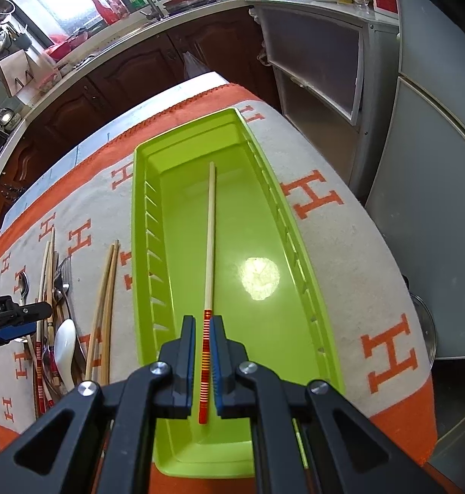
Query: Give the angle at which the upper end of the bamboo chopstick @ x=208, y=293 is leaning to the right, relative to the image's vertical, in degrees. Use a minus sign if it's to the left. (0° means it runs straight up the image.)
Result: 2
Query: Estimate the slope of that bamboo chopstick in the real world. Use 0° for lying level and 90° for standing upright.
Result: 0°.
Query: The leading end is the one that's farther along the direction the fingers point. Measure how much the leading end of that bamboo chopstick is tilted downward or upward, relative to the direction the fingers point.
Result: 54° upward.
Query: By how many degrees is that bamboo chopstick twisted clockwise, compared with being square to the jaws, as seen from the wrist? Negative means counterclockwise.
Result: 3
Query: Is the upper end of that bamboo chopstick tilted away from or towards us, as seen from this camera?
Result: Away from us.
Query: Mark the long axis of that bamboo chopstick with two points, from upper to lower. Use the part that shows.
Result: x=213, y=161 and x=202, y=423
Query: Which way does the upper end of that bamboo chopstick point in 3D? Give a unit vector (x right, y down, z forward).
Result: [-0.01, -0.90, 0.43]
